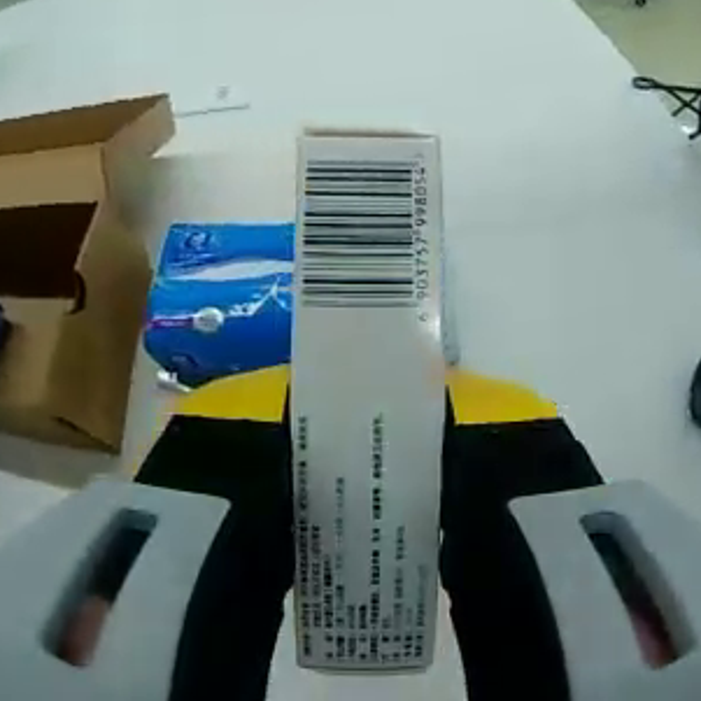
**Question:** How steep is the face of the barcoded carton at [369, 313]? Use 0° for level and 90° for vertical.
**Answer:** 32 degrees

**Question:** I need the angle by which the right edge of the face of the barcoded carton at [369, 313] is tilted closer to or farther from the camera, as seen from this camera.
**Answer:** farther by 3 degrees

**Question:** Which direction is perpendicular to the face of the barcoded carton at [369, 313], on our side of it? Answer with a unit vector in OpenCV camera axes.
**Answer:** x=0.02, y=0.11, z=-0.99

